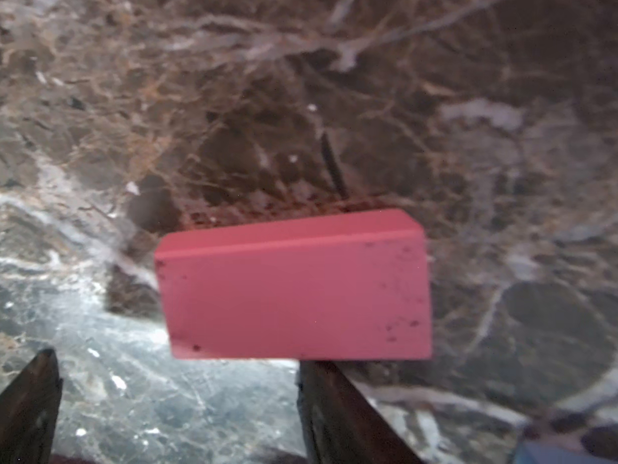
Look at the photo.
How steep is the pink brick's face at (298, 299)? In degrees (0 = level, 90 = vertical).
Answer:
2 degrees
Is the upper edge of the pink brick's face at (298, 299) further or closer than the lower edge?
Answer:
Closer
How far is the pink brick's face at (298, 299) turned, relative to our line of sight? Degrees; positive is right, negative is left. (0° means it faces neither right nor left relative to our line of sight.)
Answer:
7
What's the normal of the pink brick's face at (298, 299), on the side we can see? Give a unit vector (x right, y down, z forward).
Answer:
(0.15, 0.38, -0.91)
